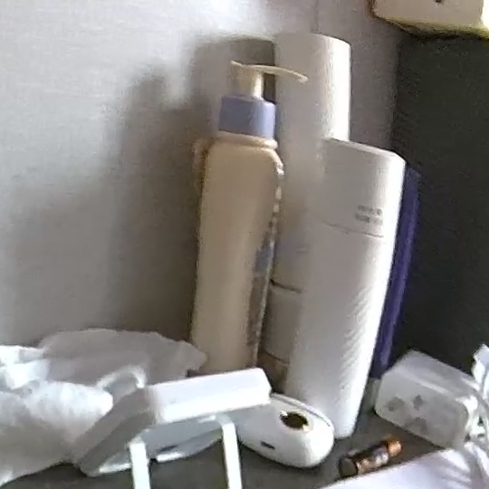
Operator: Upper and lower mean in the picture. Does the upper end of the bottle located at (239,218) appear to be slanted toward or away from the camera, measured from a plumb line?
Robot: Away from the camera.
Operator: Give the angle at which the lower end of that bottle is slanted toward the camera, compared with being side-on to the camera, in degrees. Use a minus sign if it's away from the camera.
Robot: 2
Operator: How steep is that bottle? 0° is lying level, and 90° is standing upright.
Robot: 79 deg.
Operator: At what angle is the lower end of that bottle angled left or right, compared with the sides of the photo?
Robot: 5 deg left.
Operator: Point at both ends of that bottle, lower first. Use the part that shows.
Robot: (221,376) and (248,62)
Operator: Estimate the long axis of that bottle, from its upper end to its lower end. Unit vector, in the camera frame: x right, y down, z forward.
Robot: (-0.14, 0.99, 0.00)
